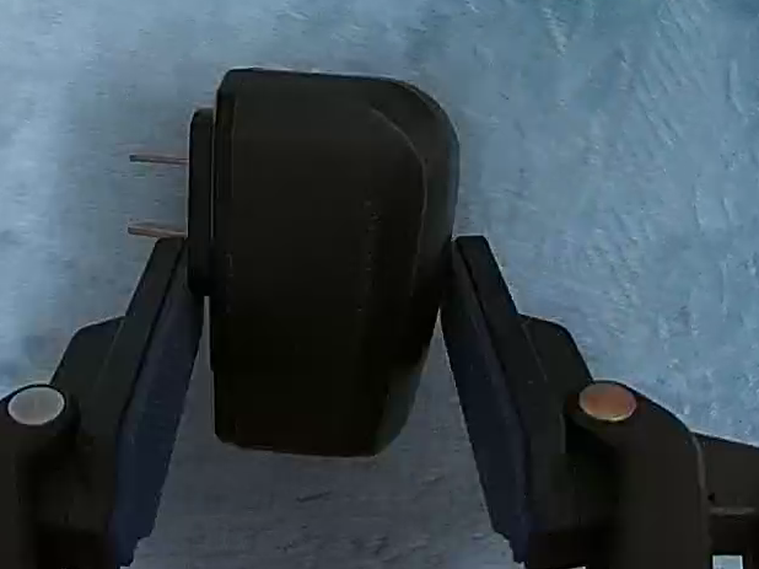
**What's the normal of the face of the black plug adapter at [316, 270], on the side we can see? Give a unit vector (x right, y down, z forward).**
[-0.01, 0.41, -0.91]

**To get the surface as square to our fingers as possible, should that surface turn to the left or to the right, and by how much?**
Turn it right by 5°.

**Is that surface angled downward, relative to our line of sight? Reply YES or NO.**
YES

